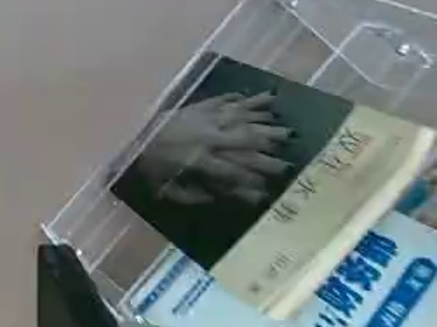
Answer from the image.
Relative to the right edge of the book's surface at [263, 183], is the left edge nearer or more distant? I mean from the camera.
more distant

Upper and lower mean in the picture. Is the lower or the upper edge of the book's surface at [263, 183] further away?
upper

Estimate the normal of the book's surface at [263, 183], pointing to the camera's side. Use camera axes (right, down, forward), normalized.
x=-0.52, y=-0.53, z=-0.67

